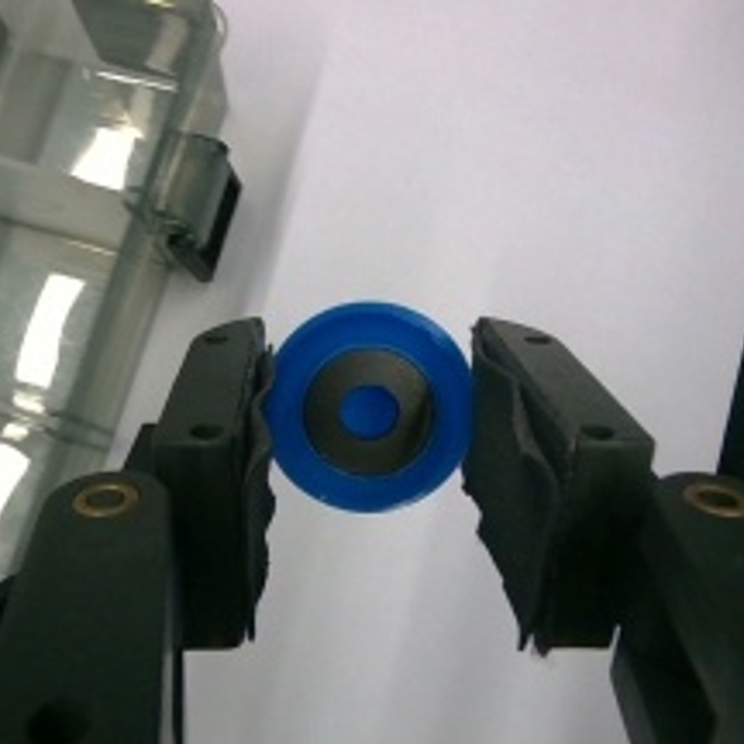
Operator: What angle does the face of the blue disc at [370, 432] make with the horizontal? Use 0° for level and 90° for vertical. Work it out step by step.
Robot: Normal (right, down, forward): (0.09, 0.01, -1.00)
Up: (0.06, -0.20, -0.98)
Result: 12 degrees
